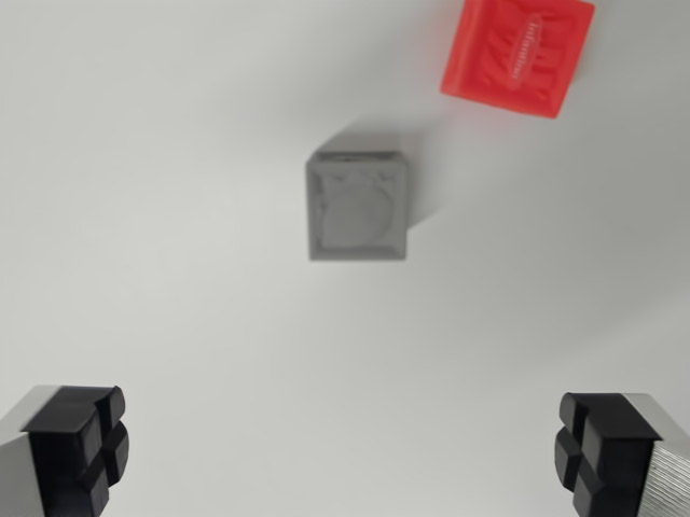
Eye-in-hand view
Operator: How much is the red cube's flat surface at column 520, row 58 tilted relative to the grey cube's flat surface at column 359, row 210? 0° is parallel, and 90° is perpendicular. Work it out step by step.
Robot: Normal (right, down, forward): (-0.02, 0.27, -0.96)
Other normal: (0.00, 0.25, -0.97)
Result: 2 degrees
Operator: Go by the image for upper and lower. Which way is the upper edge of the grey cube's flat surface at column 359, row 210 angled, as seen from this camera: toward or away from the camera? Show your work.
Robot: Normal (right, down, forward): (0.00, 0.25, -0.97)
Result: toward the camera
